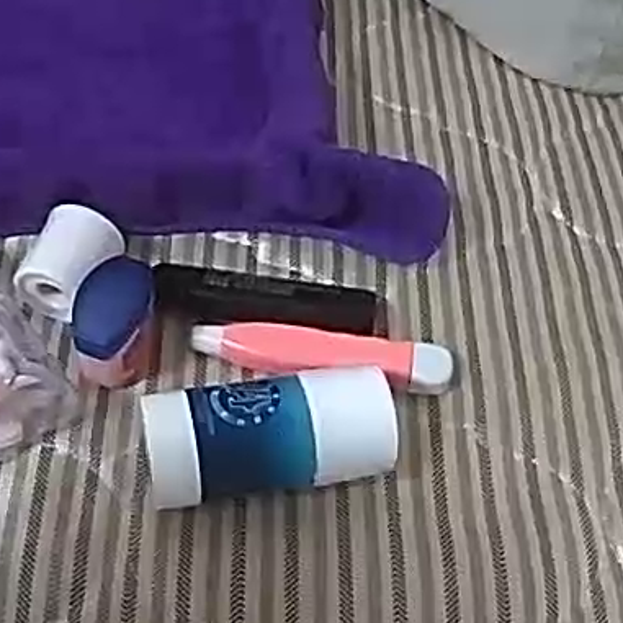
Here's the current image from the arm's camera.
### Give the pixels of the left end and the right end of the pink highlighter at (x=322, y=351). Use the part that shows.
(x=189, y=337) and (x=456, y=364)

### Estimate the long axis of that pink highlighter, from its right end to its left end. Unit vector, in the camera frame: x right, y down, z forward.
[-0.99, -0.10, 0.00]

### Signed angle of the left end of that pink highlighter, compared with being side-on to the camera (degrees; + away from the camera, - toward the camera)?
-1

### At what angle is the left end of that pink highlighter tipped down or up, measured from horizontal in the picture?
6° up.

